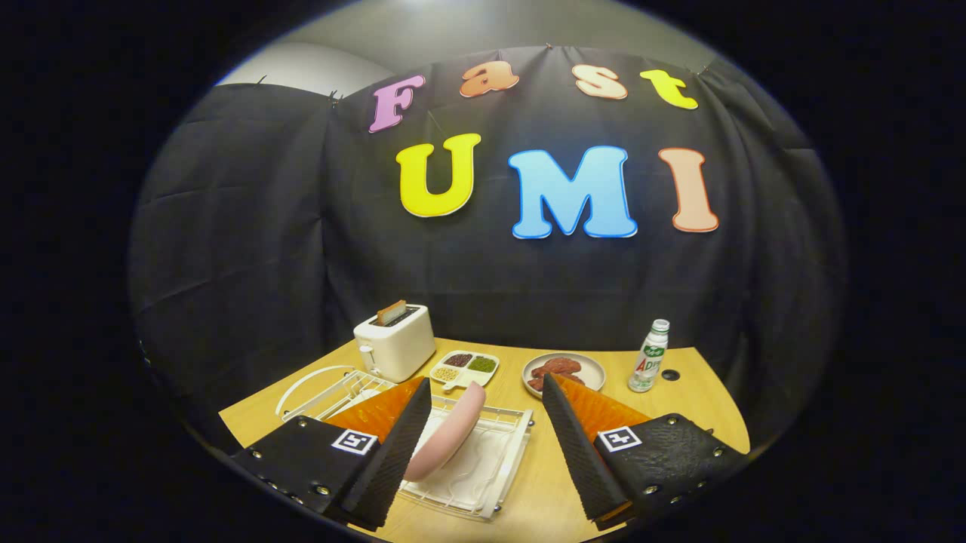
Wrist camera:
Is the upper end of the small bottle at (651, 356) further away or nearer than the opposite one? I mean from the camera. Nearer.
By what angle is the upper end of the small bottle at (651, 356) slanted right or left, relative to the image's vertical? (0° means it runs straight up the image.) Right by 19°.
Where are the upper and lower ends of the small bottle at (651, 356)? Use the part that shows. (662, 319) and (637, 392)
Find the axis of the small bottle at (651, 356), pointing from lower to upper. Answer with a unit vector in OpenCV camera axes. (0.08, -0.99, -0.08)
